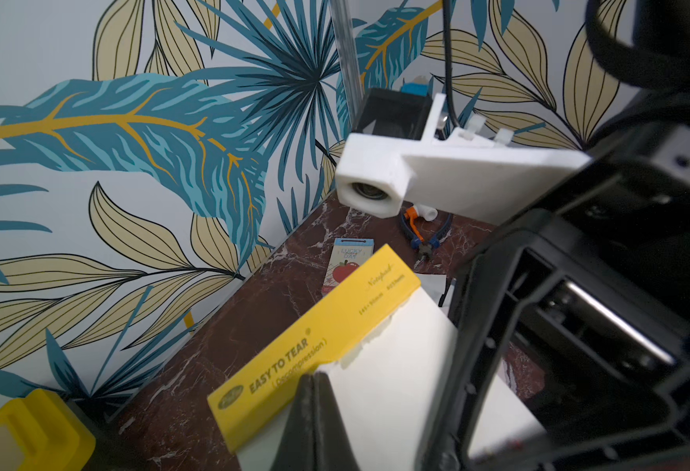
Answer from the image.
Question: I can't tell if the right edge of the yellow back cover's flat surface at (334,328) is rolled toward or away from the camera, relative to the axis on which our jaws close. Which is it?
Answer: toward the camera

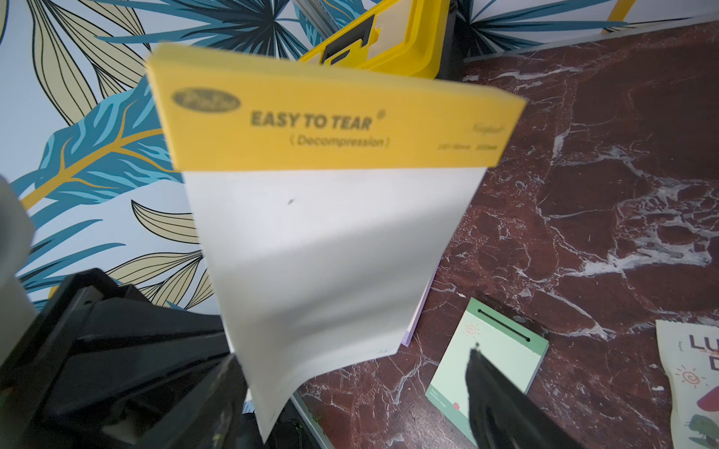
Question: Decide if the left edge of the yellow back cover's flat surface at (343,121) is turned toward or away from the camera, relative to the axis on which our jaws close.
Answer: toward the camera

